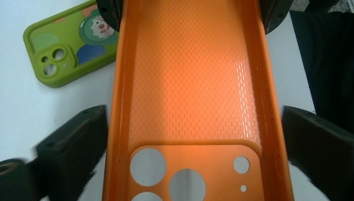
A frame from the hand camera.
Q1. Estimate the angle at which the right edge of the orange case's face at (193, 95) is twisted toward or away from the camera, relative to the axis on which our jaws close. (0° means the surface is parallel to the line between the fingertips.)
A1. Toward the camera by 1°

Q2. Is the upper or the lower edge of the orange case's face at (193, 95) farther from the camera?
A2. The upper edge

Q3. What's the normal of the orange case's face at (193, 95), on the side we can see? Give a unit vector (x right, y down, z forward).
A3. [-0.01, -0.30, -0.95]

